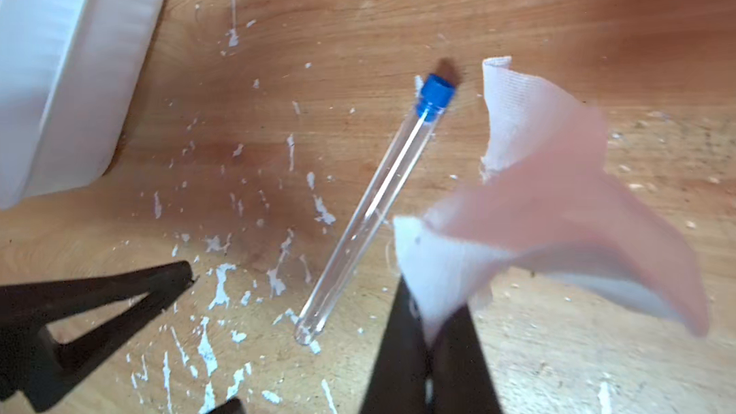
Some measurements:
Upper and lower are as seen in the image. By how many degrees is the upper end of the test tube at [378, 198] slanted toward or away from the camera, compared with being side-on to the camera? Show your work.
Ends: upper [444, 80]; lower [298, 341]
Axis, lower to upper (right, down, forward): x=0.44, y=-0.72, z=-0.54
Result: Toward the camera by 34 degrees.
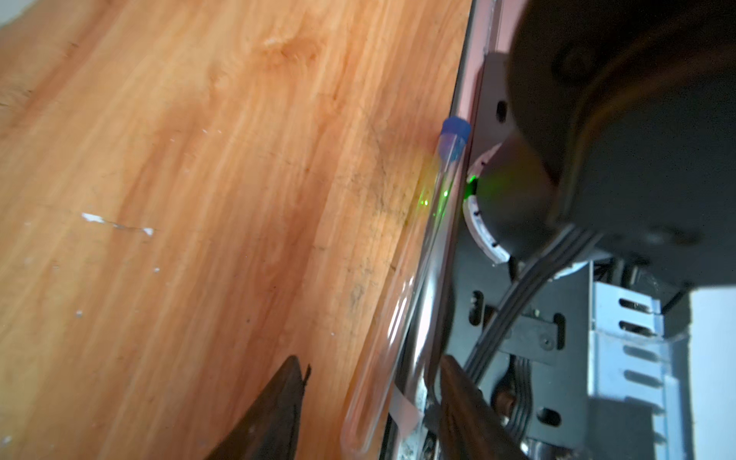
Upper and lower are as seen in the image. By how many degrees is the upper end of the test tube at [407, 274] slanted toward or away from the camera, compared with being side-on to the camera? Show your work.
Ends: upper [458, 117]; lower [348, 458]
Axis, lower to upper (right, down, forward): x=0.36, y=-0.90, z=0.24
Result: Away from the camera by 12 degrees.
